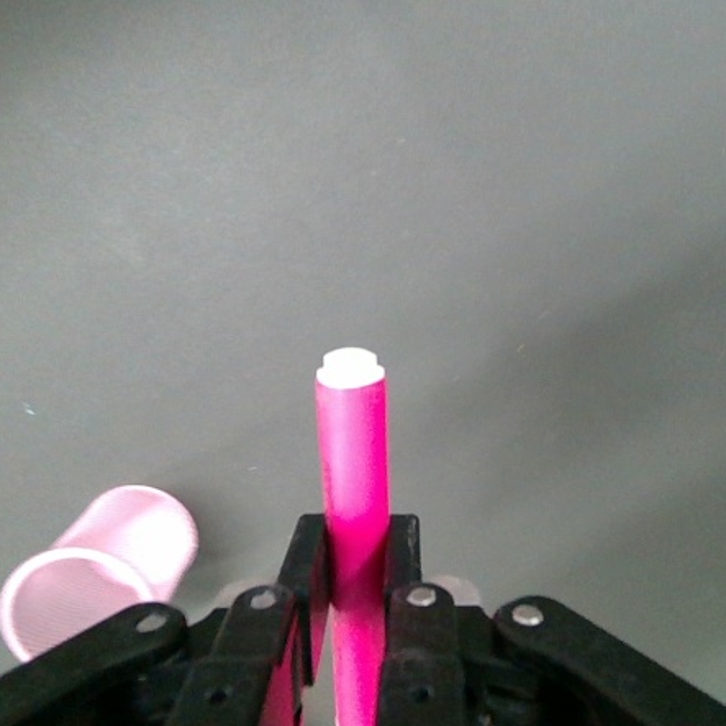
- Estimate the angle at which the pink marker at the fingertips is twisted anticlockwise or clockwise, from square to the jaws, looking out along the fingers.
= 0°
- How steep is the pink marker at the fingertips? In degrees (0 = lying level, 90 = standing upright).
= 0°
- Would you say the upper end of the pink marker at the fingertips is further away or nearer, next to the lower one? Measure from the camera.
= Nearer
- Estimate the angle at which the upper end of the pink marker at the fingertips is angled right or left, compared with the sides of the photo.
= 2° left
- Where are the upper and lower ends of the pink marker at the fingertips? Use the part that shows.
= (351, 348) and (362, 725)
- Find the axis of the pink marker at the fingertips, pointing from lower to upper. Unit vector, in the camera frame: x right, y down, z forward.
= [-0.02, -0.97, -0.24]
